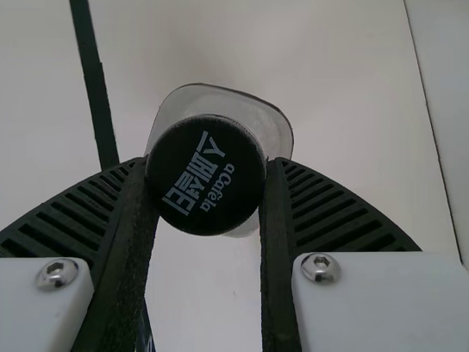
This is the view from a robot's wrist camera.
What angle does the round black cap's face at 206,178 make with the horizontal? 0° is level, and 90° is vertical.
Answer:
11 deg
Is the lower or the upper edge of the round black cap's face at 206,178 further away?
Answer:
lower
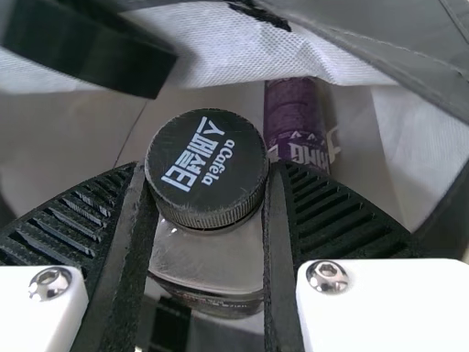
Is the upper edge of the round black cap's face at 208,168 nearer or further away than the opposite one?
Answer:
further away
